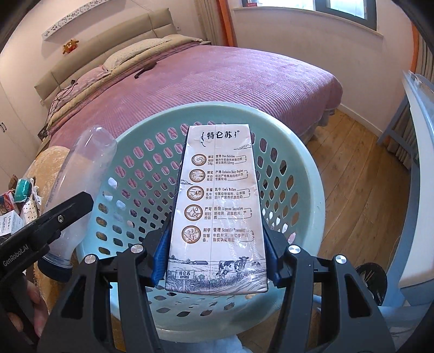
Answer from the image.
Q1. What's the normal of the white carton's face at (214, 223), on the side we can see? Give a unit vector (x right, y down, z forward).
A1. [-0.03, -0.59, -0.80]

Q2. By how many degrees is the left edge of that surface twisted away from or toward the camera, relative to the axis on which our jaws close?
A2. 2 deg away

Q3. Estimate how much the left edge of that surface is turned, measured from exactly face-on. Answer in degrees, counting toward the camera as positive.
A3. -2

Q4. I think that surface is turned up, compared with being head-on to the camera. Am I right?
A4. yes

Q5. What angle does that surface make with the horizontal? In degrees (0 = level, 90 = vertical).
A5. 8 deg

